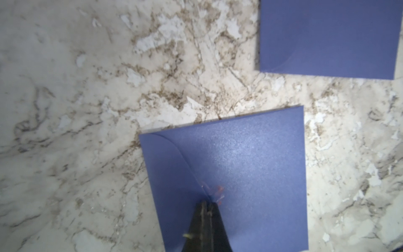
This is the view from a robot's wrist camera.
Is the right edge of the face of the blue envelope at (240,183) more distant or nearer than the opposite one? More distant
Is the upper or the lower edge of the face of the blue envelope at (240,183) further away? Lower
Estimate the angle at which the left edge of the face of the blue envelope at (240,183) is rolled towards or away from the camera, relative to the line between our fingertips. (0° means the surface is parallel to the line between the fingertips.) 8 degrees towards
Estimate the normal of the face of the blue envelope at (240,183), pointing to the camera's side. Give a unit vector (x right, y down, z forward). [0.12, 0.14, -0.98]
